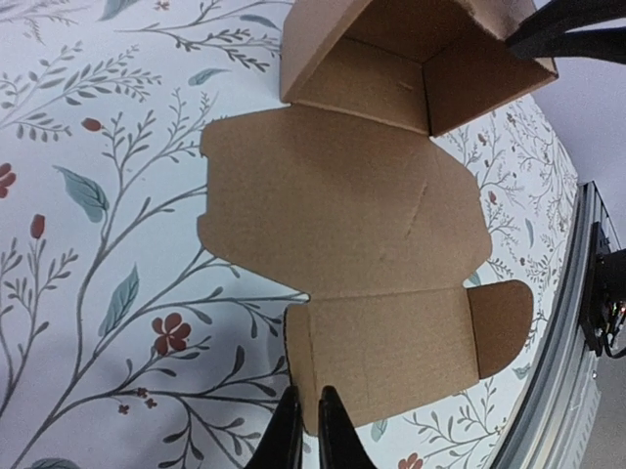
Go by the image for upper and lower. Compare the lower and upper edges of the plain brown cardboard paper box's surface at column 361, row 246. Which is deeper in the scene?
upper
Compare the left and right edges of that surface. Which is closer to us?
left
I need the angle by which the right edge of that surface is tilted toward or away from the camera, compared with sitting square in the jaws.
away by 25 deg
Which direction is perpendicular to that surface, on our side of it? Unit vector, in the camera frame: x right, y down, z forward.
x=0.43, y=-0.29, z=-0.86
